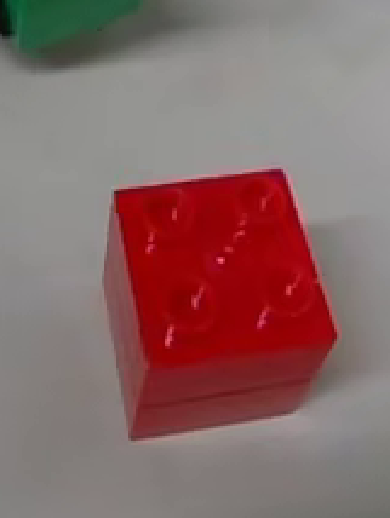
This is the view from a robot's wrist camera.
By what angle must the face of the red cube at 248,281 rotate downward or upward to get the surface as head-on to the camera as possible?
turn it down by 25 degrees
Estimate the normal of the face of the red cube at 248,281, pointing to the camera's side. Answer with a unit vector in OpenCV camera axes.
(0.06, -0.44, -0.90)
